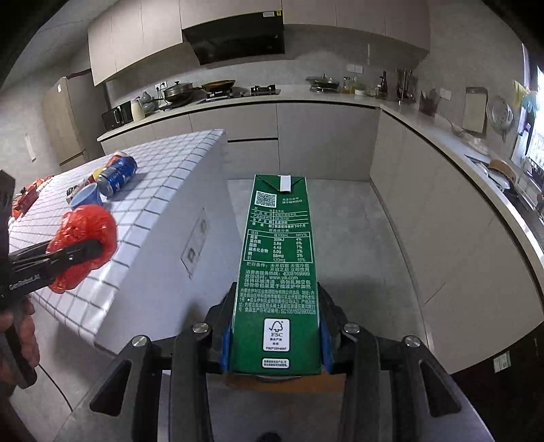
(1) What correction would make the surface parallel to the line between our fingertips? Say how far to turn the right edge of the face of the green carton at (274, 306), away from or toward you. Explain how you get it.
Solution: Normal (right, down, forward): (0.07, -0.67, -0.74)
Line between the fingertips: (1.00, 0.00, -0.01)
Result: Turn it 4 degrees toward me
